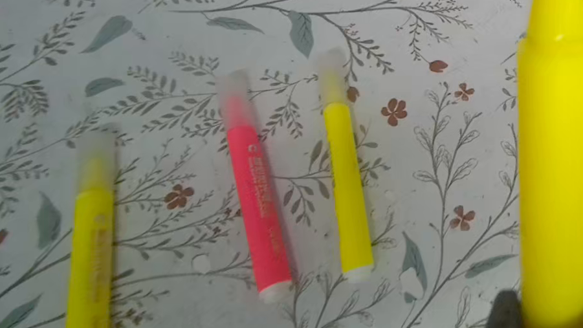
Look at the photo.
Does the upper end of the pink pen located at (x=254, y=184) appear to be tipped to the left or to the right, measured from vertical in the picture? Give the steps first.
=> Ends: upper (x=229, y=72); lower (x=279, y=298)
Result: to the left
